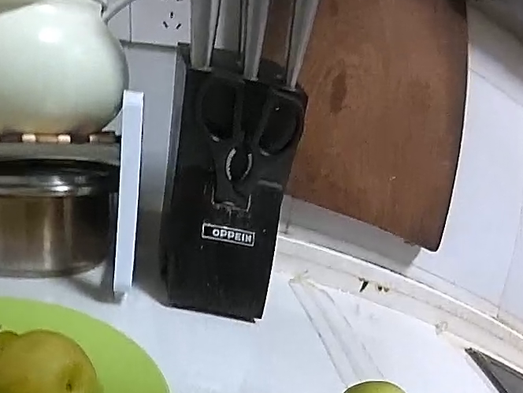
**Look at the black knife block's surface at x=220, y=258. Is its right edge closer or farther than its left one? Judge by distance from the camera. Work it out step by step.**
Normal (right, down, forward): x=0.23, y=0.01, z=-0.97
Result: farther

